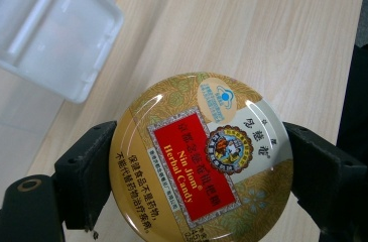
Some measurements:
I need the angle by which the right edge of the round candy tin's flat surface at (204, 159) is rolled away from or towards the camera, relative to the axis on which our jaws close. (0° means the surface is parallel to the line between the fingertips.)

0°

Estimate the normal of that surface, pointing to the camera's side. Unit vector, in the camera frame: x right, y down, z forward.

[0.04, -0.10, -0.99]

